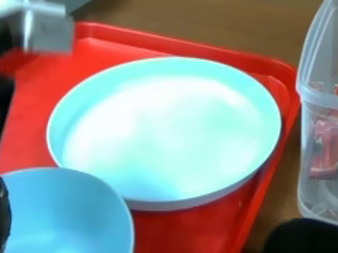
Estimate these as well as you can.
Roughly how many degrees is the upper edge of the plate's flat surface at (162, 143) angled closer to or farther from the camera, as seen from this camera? 49° farther
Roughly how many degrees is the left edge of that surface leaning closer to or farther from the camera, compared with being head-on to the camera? 5° farther
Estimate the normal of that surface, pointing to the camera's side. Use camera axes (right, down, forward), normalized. x=-0.05, y=-0.78, z=-0.63
